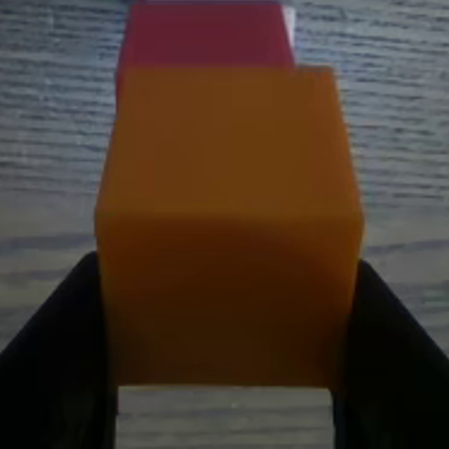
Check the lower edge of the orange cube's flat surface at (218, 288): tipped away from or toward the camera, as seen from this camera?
away from the camera
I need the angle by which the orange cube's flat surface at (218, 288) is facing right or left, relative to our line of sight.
4 degrees left
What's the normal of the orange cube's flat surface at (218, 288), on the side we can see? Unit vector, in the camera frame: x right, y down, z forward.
[-0.04, 0.61, -0.79]
